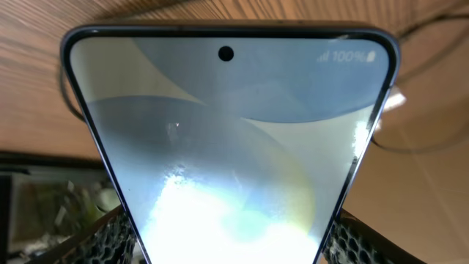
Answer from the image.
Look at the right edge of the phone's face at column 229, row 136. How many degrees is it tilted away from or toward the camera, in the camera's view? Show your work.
Normal (right, down, forward): x=-0.04, y=0.54, z=-0.84
Result: 4 degrees toward the camera

